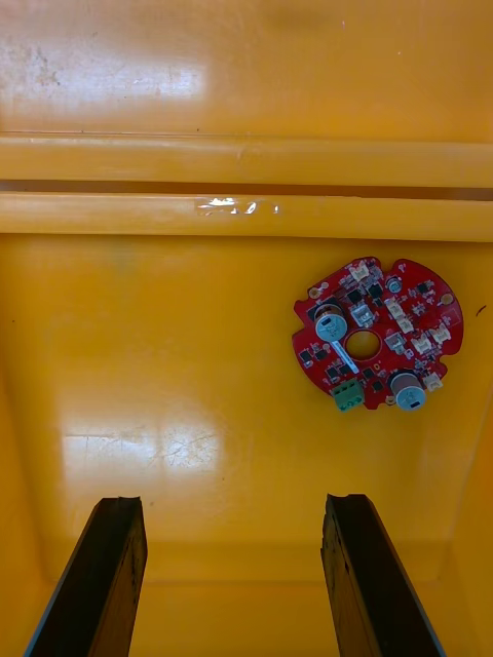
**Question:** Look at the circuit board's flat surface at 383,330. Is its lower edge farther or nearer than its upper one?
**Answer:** Farther.

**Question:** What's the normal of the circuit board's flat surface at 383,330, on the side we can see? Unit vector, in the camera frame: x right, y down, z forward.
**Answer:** (-0.09, 0.44, -0.89)

